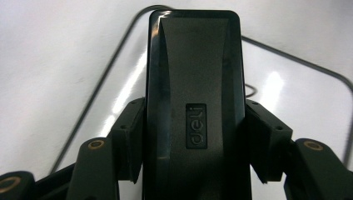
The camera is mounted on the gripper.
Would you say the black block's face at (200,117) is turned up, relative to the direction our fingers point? yep
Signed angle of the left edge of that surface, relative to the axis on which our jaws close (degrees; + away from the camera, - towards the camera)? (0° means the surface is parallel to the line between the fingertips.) -2
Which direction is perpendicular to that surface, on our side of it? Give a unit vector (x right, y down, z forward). [0.03, -0.19, -0.98]
